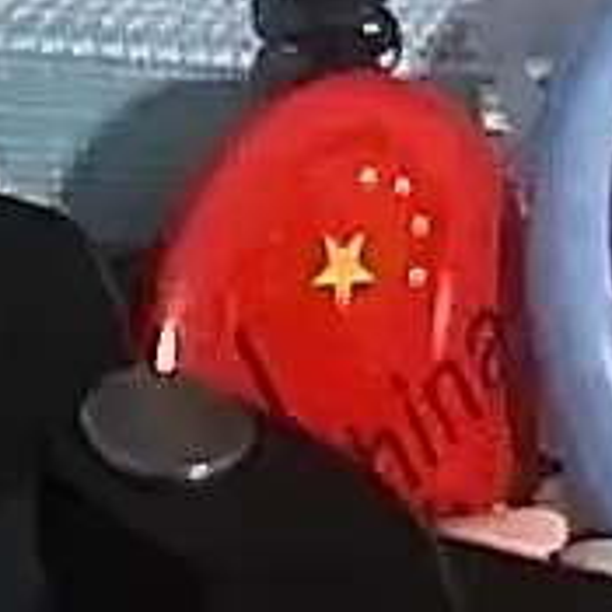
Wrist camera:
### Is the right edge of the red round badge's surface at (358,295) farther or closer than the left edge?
Farther.

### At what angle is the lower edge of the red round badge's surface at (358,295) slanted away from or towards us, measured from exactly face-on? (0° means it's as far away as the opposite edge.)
1° towards.

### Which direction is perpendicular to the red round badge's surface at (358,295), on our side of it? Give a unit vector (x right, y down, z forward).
x=0.69, y=0.00, z=-0.72

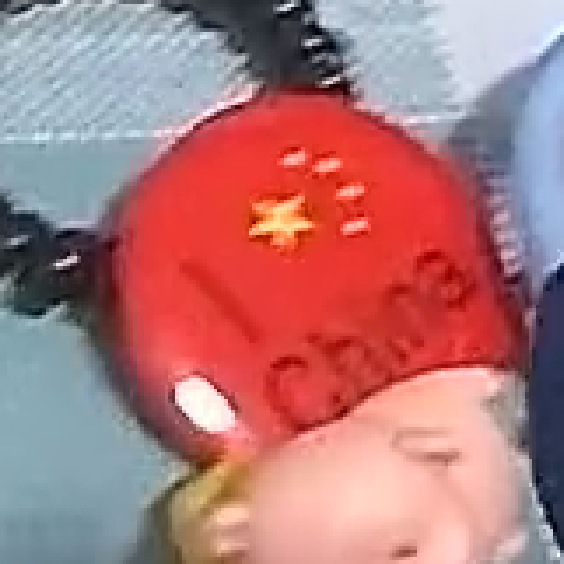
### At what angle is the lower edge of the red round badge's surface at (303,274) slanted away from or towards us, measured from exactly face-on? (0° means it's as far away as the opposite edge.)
22° towards.

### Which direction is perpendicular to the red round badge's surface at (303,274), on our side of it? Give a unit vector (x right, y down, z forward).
x=0.34, y=-0.35, z=-0.87

